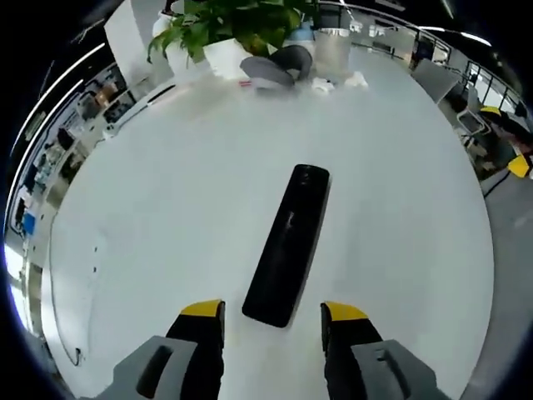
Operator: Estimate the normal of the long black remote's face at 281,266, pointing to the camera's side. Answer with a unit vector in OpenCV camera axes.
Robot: [-0.12, -0.51, -0.85]
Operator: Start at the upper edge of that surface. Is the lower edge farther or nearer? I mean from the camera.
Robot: nearer
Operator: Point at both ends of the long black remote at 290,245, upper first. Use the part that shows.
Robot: 312,165 and 264,323
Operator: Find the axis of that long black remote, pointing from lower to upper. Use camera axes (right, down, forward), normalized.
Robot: [0.32, -0.84, 0.44]
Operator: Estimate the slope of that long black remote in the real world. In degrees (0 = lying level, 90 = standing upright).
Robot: 1°
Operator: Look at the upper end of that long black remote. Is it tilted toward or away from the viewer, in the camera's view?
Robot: away
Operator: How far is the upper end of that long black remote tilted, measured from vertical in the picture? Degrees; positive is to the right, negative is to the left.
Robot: 17
